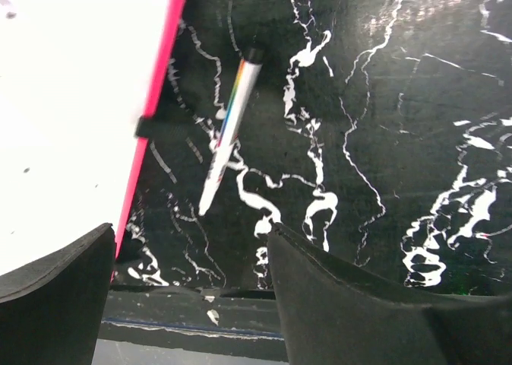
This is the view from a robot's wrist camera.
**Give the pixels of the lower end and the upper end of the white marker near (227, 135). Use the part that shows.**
(202, 215) and (255, 47)

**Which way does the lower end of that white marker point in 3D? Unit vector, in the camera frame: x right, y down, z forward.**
x=-0.31, y=0.68, z=0.67

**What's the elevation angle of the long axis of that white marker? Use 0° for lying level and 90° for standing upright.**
4 degrees

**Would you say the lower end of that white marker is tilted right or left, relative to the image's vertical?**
left

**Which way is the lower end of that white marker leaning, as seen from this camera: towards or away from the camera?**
away

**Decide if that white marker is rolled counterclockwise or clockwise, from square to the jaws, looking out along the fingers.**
clockwise

